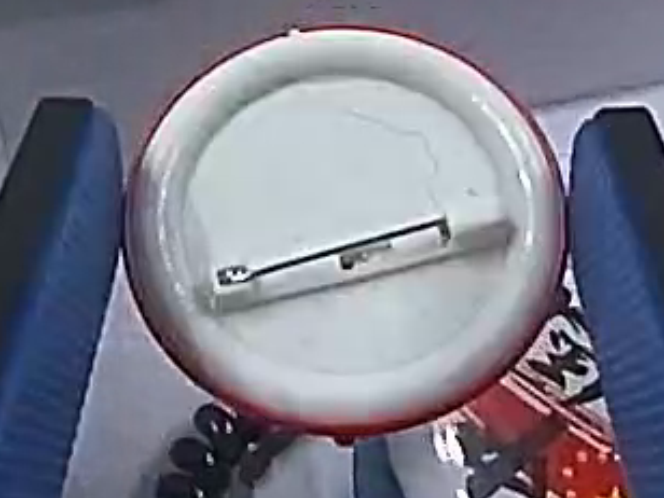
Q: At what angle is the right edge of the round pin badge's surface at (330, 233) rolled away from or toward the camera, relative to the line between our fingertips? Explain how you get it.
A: Normal (right, down, forward): x=0.02, y=-0.27, z=-0.96
Line between the fingertips: x=1.00, y=0.00, z=0.01
Result: 0°
